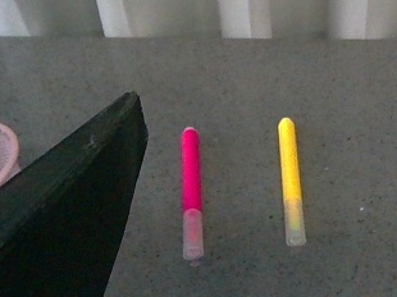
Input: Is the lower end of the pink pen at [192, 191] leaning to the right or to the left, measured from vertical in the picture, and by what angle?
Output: Right by 1 degree.
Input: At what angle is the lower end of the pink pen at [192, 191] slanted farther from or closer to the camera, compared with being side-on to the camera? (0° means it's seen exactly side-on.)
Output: Closer by 38 degrees.
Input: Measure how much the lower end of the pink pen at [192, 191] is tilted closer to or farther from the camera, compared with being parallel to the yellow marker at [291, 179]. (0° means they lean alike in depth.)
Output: Closer by 1 degree.
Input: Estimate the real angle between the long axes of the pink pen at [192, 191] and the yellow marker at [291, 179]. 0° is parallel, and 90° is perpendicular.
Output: 6 degrees.
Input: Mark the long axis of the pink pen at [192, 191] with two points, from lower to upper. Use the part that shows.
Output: [193, 260] and [190, 127]
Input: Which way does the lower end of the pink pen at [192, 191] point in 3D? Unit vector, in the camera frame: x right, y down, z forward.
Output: (0.05, 0.75, -0.66)
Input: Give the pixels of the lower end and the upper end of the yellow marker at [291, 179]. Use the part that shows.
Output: [296, 245] and [285, 118]
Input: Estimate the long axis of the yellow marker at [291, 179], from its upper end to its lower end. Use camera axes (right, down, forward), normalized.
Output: (-0.05, 0.76, -0.65)
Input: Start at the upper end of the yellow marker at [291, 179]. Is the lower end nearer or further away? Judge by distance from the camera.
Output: Nearer.
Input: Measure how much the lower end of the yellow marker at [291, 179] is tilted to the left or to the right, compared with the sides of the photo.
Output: Right by 5 degrees.
